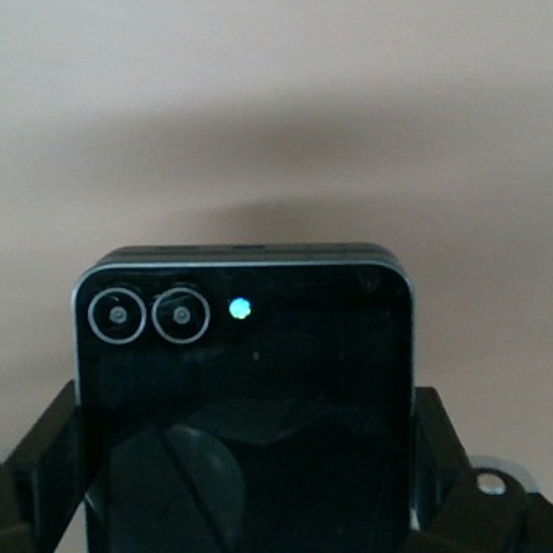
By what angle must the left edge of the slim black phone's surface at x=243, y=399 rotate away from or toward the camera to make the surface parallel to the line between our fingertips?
turn it 2 deg away from the camera

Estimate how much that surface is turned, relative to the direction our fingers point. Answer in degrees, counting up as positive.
0

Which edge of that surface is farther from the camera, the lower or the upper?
lower

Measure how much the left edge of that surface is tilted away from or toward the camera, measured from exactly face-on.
3 deg away

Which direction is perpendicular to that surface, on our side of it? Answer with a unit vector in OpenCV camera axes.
(0.00, 0.25, -0.97)

